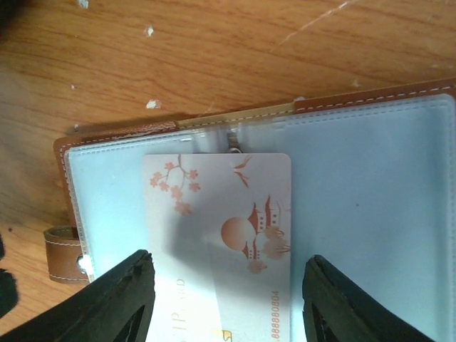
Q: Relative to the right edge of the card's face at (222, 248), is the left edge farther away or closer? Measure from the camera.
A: farther away
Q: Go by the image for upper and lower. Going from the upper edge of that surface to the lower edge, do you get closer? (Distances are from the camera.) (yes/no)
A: no
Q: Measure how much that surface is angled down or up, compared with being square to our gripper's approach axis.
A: up by 18 degrees
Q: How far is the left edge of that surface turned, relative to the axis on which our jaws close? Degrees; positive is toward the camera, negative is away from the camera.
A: -13
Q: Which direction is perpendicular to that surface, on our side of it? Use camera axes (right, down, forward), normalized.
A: [-0.24, 0.18, -0.95]
